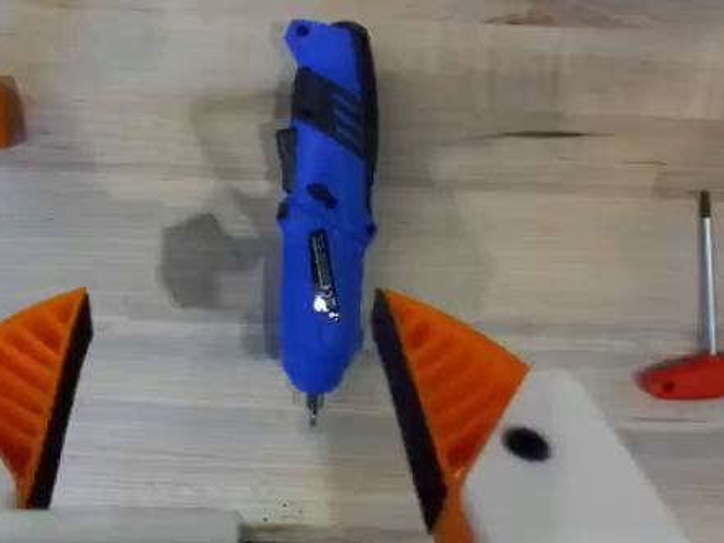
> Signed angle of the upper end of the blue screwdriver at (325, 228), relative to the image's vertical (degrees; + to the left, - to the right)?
-4
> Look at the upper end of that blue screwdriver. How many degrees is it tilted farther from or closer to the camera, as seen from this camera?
closer to the camera by 5°
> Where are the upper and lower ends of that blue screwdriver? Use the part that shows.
(338, 19) and (313, 424)
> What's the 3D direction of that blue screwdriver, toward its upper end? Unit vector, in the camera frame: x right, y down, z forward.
x=0.07, y=-0.99, z=-0.14
